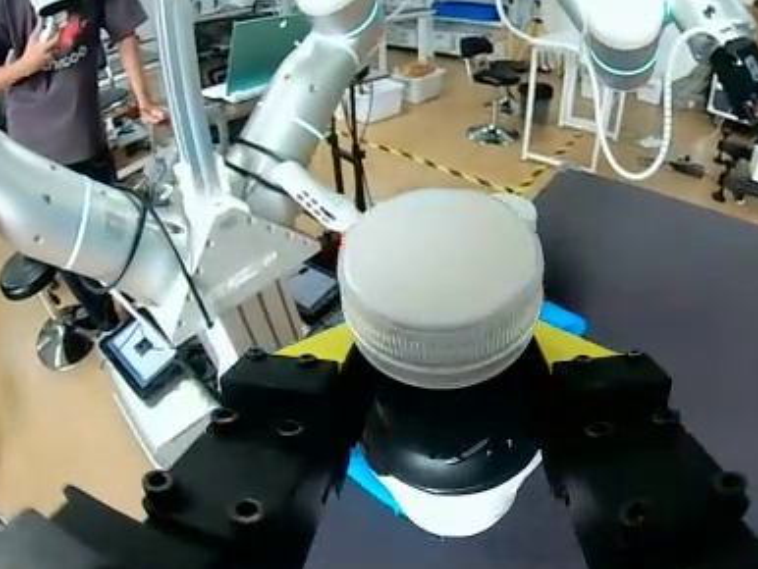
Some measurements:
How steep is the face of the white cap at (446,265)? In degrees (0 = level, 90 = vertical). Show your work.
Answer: Normal (right, down, forward): x=-0.17, y=-0.52, z=-0.84
Up: x=-0.07, y=-0.71, z=-0.70
Result: 15°
